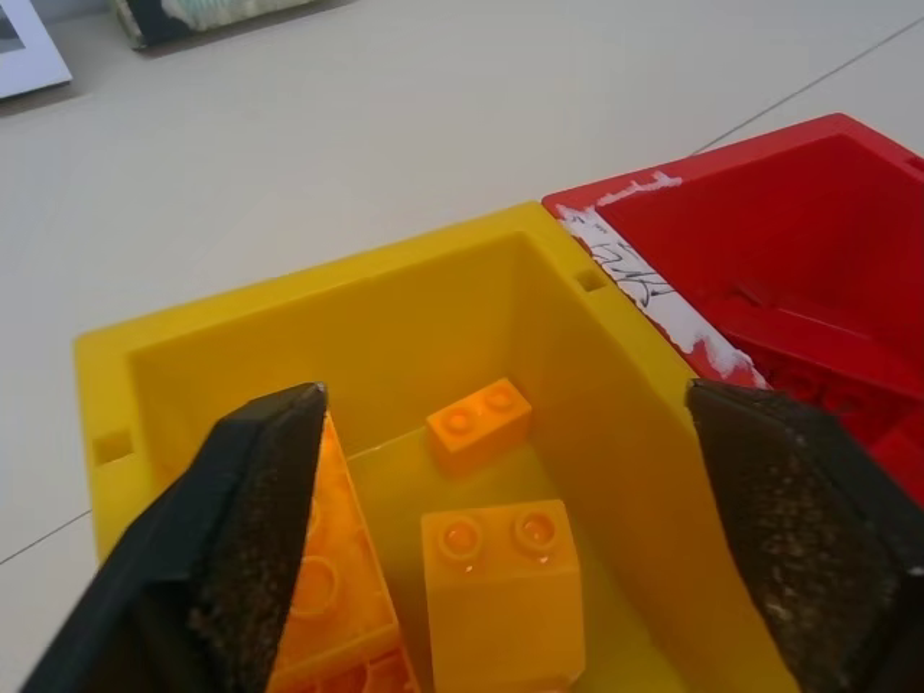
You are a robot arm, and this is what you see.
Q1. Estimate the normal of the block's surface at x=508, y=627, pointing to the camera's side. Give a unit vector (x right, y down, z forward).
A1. [0.06, 0.01, -1.00]

